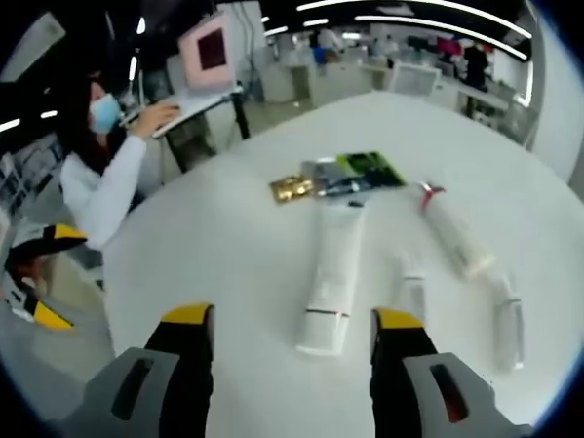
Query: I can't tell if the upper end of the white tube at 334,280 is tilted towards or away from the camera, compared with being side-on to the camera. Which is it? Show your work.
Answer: Ends: upper 342,204; lower 320,355
Axis, lower to upper (right, down, forward): x=0.24, y=-0.58, z=0.78
Result: Away.
